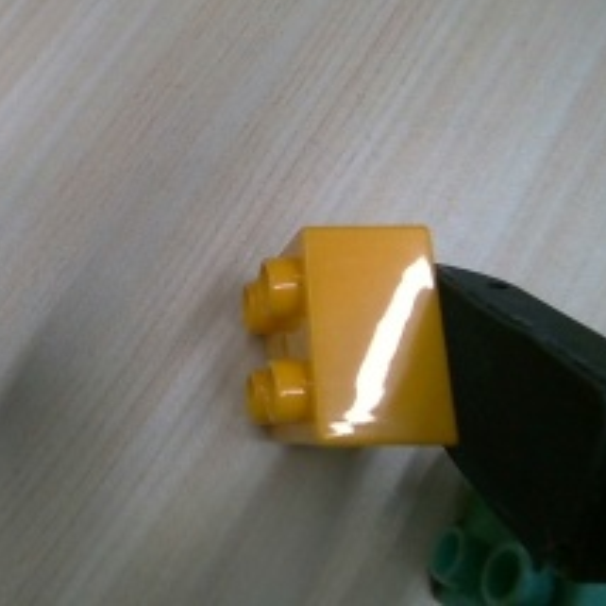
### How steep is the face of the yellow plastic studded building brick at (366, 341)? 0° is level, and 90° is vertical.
3 deg

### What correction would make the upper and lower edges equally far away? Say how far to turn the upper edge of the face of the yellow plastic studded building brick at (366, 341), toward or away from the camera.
turn it 10 deg toward the camera

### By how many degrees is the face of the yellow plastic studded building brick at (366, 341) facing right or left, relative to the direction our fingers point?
1 deg right

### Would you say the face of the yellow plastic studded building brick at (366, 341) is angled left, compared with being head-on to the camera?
no

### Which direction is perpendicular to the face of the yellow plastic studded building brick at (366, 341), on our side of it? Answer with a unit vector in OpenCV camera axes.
x=0.30, y=-0.22, z=-0.93

